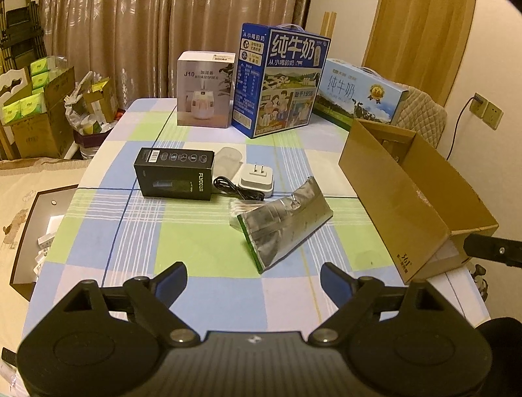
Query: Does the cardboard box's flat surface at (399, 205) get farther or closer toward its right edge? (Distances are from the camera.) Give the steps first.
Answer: Normal (right, down, forward): x=-0.98, y=0.02, z=-0.19
Result: Closer.
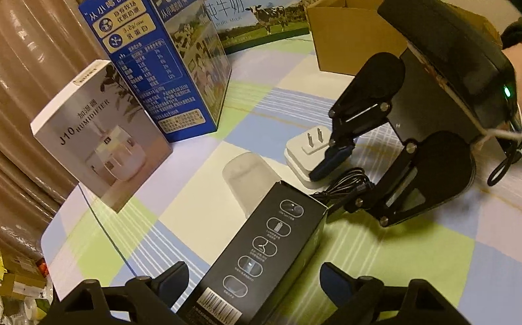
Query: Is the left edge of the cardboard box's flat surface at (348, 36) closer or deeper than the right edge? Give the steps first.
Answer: Normal (right, down, forward): x=-0.52, y=0.73, z=-0.43
Result: Deeper.
